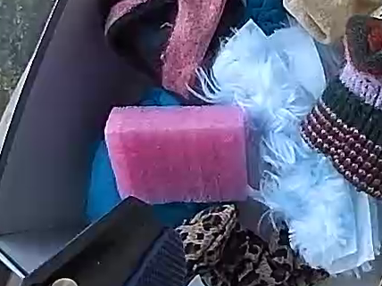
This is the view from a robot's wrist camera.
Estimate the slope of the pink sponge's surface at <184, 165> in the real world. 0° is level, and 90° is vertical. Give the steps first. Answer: Normal (right, down, forward): x=-0.11, y=0.28, z=-0.95
Up: x=-0.46, y=0.02, z=-0.89
Result: 25°
